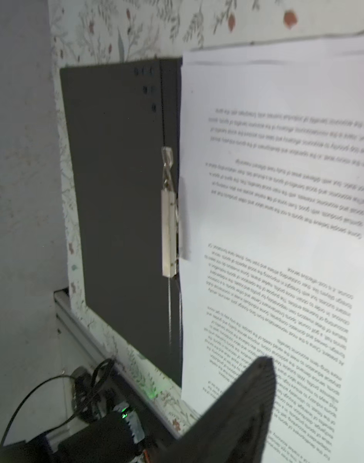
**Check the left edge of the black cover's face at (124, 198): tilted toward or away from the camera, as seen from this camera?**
away from the camera

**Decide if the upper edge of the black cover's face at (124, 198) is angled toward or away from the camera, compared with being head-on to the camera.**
toward the camera

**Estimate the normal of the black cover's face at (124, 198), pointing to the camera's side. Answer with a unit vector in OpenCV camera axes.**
x=-0.88, y=0.14, z=-0.45

